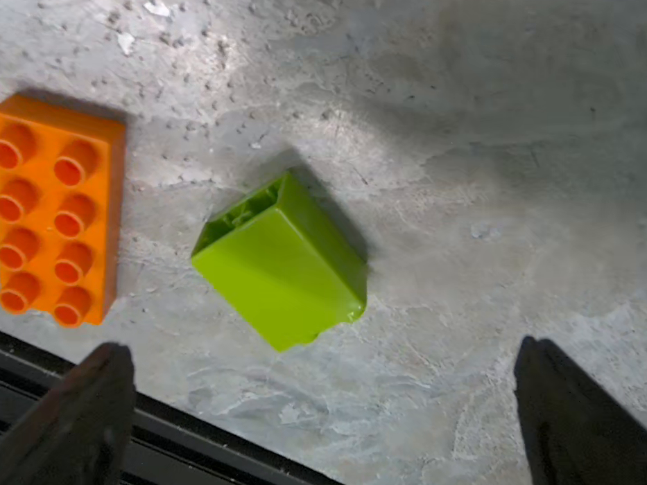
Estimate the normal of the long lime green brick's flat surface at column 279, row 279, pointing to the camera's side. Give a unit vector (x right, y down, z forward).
x=-0.06, y=0.66, z=-0.75

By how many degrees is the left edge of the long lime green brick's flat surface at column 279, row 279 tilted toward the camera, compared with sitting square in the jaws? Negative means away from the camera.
-4

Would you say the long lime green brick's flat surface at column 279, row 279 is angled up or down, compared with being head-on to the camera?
Down

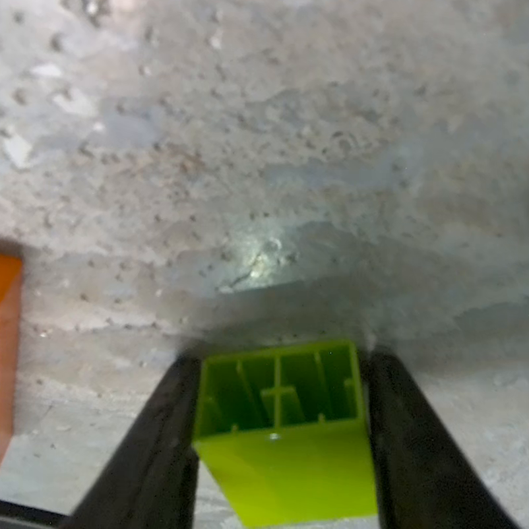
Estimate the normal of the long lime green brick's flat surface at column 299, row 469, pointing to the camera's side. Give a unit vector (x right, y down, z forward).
x=-0.02, y=0.72, z=-0.69

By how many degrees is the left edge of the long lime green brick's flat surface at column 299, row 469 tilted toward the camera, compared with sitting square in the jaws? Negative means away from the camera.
1

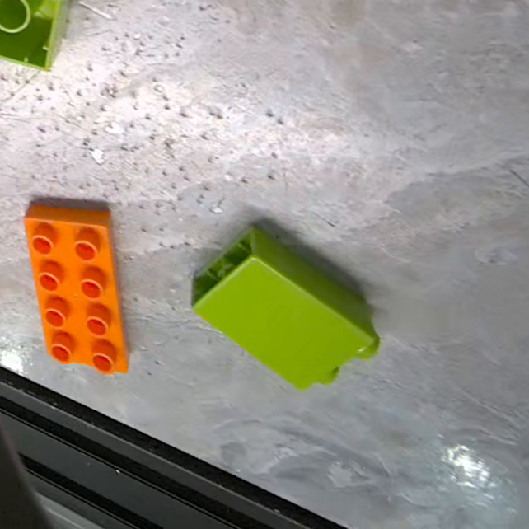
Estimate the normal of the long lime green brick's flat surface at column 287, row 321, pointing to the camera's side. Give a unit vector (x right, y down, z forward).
x=0.02, y=0.61, z=-0.79

